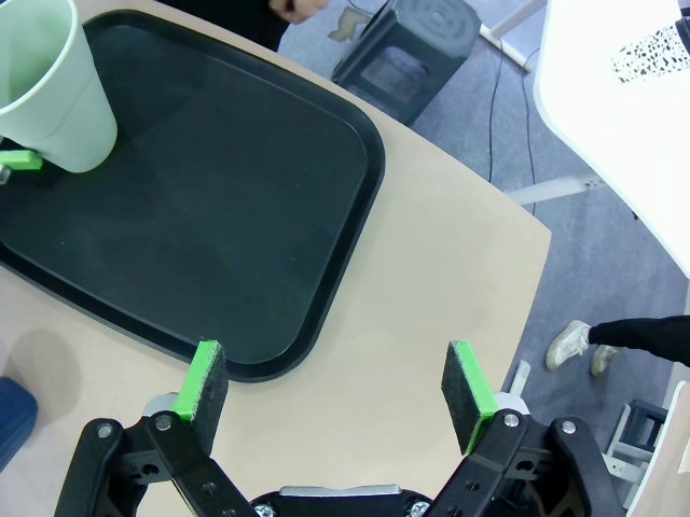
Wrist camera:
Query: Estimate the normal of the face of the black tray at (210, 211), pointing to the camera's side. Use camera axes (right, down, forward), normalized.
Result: x=0.30, y=-0.05, z=-0.95
